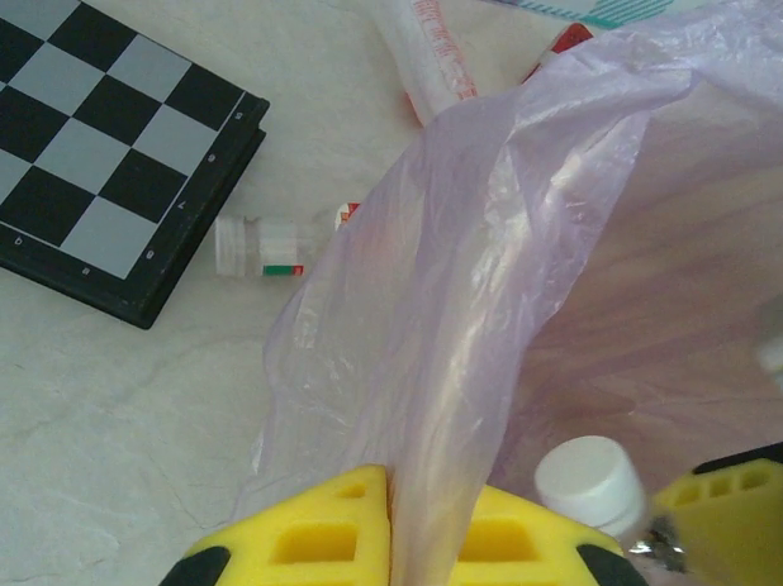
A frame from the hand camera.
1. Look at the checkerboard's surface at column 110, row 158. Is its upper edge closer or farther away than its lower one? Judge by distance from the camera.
Farther away
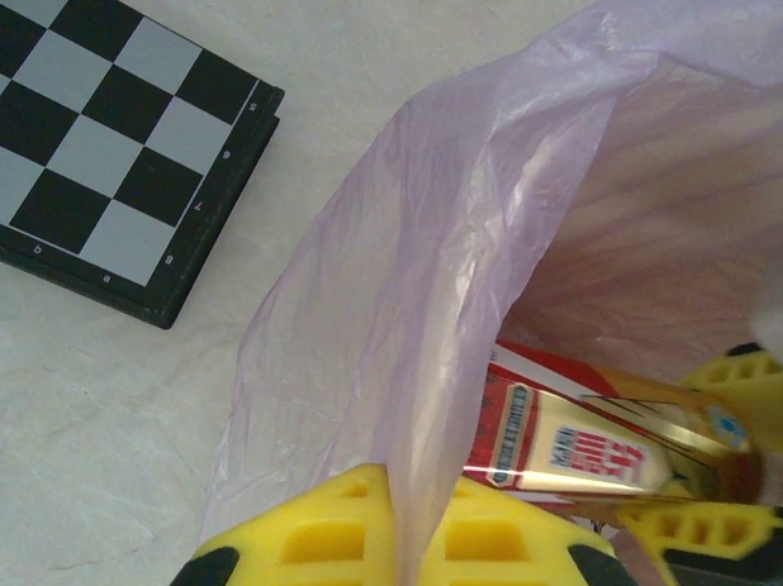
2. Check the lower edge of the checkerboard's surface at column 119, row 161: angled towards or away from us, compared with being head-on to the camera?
Towards
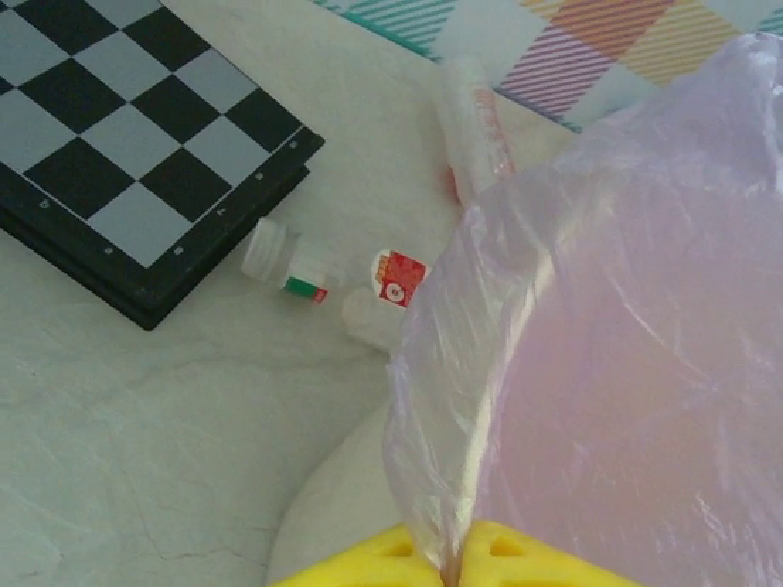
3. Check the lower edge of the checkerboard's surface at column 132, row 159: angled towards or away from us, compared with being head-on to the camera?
Towards
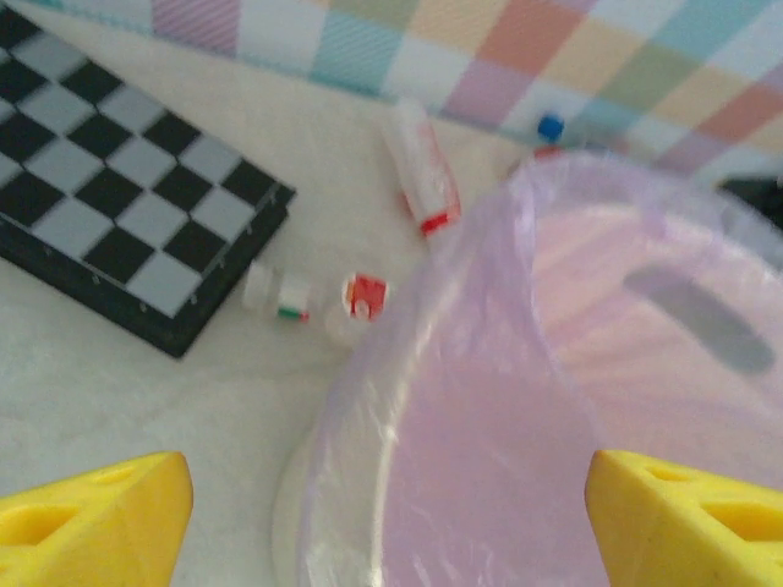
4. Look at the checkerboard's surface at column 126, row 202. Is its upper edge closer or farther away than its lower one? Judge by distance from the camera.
Farther away
